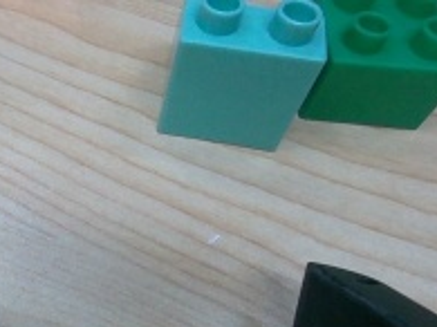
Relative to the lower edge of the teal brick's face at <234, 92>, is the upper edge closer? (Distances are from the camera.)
yes
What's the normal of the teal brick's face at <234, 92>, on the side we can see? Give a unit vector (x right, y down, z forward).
(-0.02, 0.75, -0.66)
